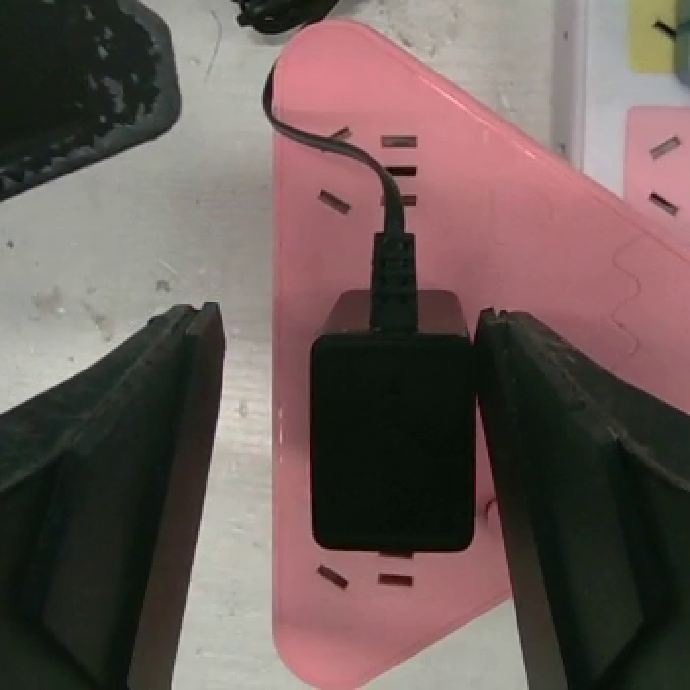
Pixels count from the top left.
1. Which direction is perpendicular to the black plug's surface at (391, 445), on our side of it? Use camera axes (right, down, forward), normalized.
(0.04, 0.11, -0.99)
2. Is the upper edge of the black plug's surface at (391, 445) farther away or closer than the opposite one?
closer
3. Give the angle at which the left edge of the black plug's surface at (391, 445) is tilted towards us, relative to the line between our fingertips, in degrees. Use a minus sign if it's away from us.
3
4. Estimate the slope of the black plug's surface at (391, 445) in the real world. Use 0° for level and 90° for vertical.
7°
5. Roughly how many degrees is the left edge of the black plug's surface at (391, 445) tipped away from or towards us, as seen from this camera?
towards by 5°
